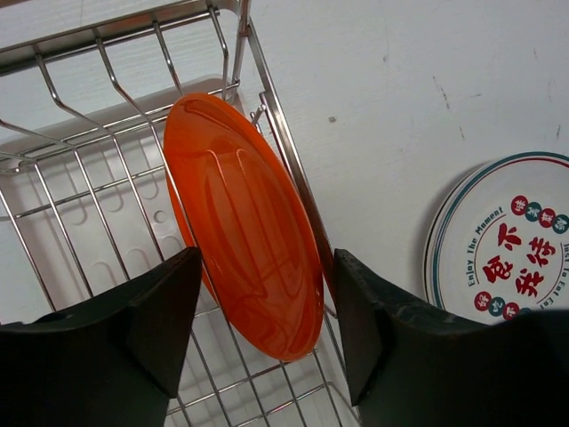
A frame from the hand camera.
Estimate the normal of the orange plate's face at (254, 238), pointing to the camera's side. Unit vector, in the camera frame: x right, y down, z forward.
x=-0.68, y=0.28, z=-0.68
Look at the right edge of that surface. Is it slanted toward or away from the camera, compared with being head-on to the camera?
toward the camera
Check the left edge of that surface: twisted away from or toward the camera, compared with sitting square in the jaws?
away from the camera
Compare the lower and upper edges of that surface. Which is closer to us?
the upper edge
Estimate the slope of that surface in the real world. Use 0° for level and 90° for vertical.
56 degrees
